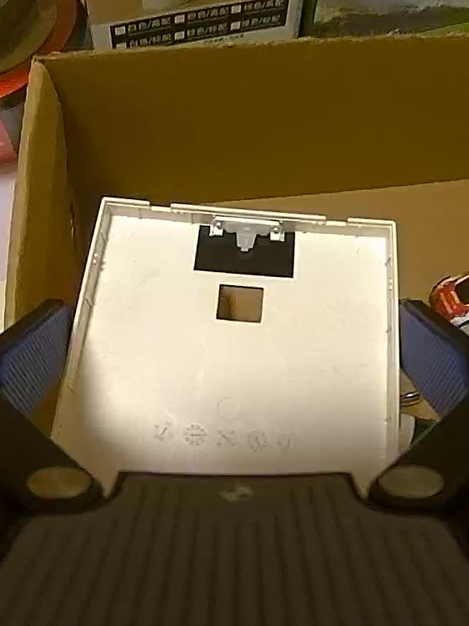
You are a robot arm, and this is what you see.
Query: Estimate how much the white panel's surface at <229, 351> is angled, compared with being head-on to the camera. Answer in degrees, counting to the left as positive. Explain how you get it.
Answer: Normal (right, down, forward): [-0.01, -0.36, -0.93]
Result: 1
